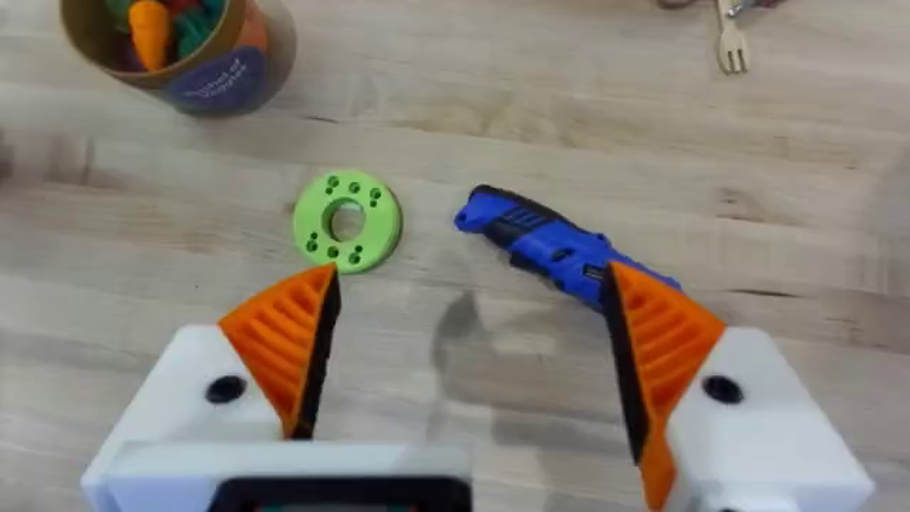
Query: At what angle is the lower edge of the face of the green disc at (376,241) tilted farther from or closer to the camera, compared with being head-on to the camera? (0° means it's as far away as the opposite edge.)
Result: 10° closer
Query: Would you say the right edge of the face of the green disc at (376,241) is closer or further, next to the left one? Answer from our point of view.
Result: closer
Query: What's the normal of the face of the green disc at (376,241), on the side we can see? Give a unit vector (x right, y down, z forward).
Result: (-0.08, -0.13, -0.99)
